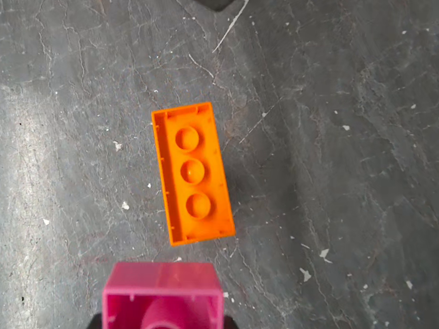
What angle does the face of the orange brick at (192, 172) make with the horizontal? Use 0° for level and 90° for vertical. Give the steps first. Normal (right, down, forward): x=0.12, y=-0.14, z=-0.98
Up: x=0.16, y=-0.15, z=-0.98
Result: 2 deg
